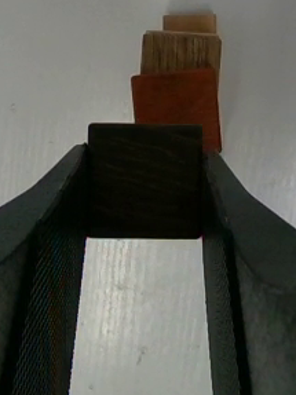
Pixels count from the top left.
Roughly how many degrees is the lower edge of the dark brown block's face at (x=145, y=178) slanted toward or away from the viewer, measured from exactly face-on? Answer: 2° away
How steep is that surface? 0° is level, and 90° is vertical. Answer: 12°
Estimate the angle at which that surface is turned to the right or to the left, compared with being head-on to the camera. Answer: 3° left
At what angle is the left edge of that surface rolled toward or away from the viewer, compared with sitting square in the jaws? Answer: 0°
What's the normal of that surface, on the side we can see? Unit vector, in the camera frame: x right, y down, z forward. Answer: [-0.04, 0.07, -1.00]
